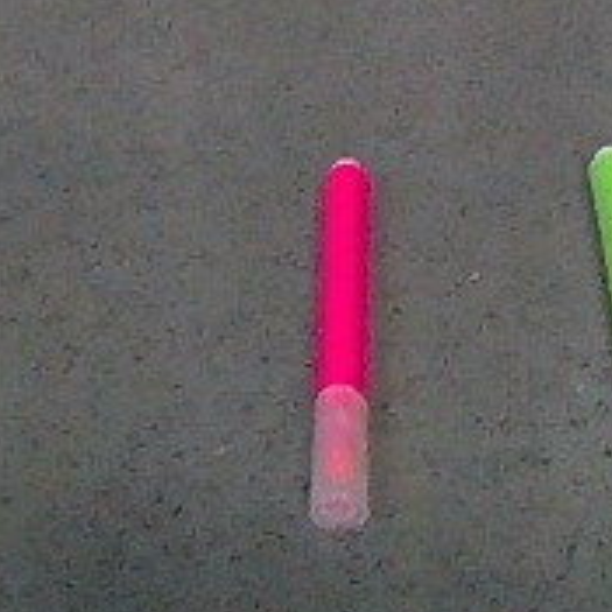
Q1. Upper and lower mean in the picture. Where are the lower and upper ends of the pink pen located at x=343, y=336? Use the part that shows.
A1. x=337, y=527 and x=347, y=159

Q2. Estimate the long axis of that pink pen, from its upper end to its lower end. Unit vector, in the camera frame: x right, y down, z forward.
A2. (-0.04, 0.74, -0.67)

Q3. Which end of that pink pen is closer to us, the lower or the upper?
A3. the lower end

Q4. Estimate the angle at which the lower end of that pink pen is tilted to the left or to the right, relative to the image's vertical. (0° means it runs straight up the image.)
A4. to the left by 2°

